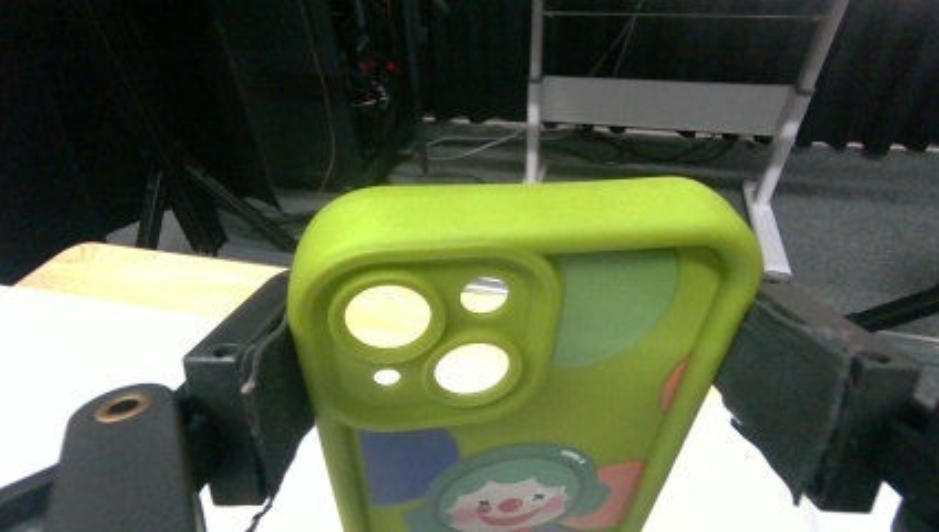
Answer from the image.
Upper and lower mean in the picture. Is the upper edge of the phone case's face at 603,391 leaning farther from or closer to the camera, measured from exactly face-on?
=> Closer.
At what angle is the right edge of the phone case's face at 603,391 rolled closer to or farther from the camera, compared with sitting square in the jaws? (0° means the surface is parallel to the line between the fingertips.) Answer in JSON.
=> {"direction": "farther", "degrees": 6}
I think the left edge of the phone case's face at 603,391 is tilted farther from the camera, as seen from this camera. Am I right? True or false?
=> False.
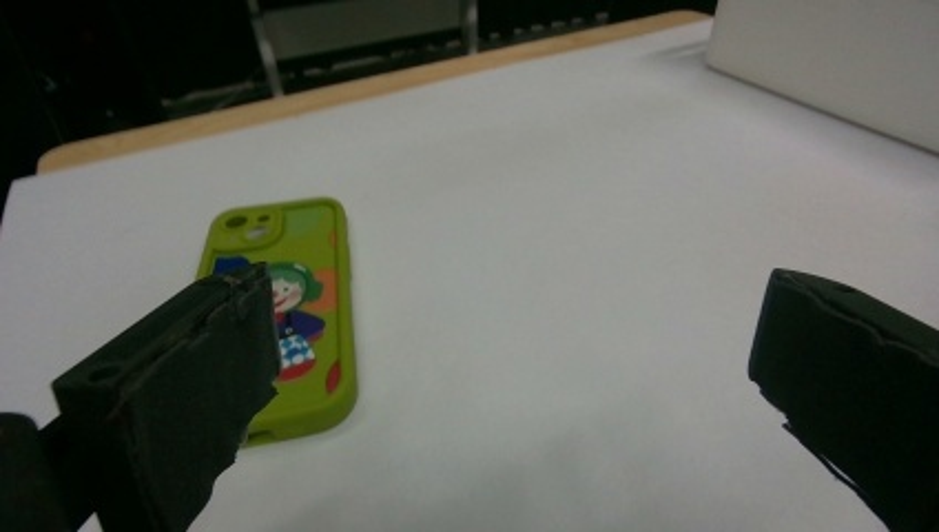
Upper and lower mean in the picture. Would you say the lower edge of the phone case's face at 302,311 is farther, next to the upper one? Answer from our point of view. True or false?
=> False.
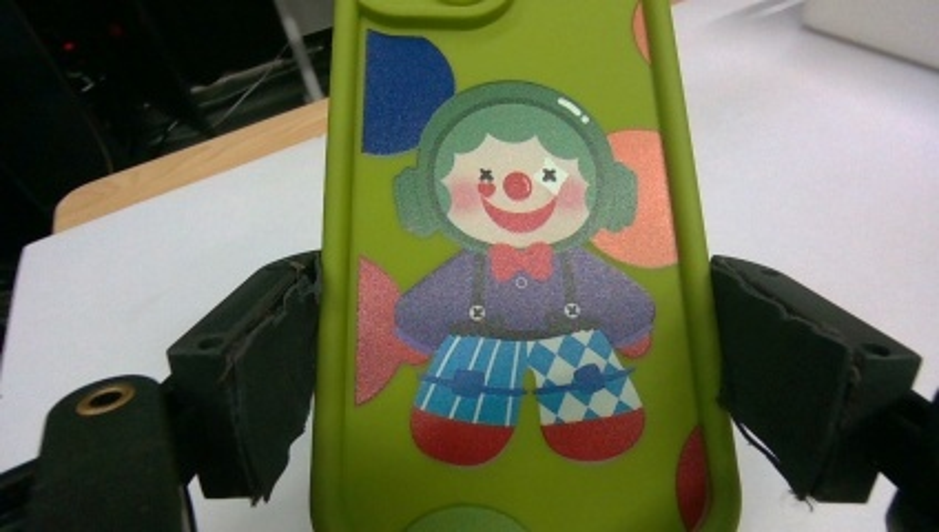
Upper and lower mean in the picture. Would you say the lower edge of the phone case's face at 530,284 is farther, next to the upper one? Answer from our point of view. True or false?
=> False.
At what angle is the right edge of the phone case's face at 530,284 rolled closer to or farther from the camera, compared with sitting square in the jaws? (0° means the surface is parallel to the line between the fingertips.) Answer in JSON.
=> {"direction": "farther", "degrees": 2}
